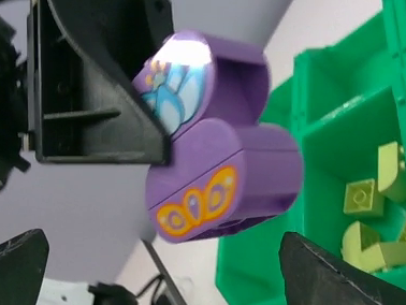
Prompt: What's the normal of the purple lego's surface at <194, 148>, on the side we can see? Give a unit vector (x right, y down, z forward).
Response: (-0.74, -0.01, -0.68)

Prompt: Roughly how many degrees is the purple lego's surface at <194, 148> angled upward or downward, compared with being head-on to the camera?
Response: upward by 2°

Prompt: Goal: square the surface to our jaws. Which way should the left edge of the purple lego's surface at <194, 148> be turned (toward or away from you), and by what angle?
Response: turn it toward me by 50°

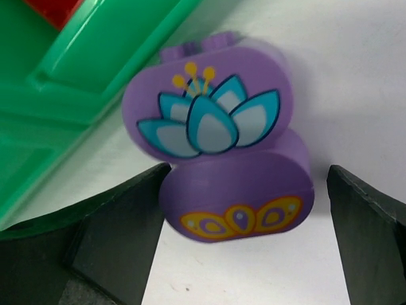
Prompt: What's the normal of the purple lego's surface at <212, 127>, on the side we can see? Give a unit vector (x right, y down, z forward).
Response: (-0.23, 0.39, -0.89)

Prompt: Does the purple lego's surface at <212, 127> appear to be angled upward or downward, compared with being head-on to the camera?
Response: downward

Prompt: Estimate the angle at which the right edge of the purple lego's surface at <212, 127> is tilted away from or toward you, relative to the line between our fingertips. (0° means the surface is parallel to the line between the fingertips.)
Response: toward me by 3°

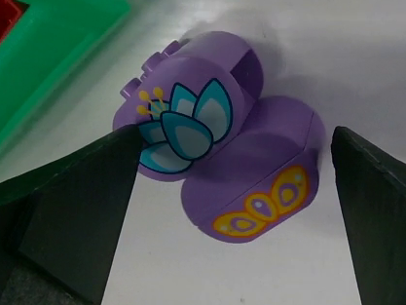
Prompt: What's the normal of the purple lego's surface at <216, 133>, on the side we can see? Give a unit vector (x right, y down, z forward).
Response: (-0.31, 0.49, -0.82)

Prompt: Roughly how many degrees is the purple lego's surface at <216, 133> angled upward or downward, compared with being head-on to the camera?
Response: downward by 28°

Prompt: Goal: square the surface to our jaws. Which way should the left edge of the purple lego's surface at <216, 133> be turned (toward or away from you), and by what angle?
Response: turn it toward me by 11°

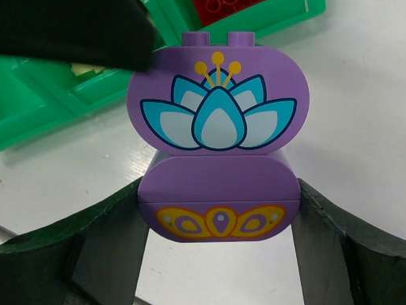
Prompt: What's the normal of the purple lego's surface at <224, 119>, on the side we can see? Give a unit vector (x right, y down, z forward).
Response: (-0.04, 0.40, -0.92)

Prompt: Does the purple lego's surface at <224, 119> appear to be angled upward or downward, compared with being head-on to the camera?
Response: downward

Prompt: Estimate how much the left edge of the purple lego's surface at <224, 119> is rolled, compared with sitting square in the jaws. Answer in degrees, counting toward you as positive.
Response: 3

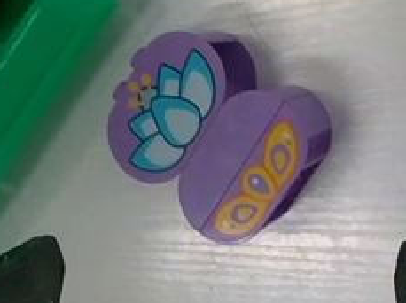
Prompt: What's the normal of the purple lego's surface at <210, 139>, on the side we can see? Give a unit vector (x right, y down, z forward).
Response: (-0.45, 0.14, -0.88)

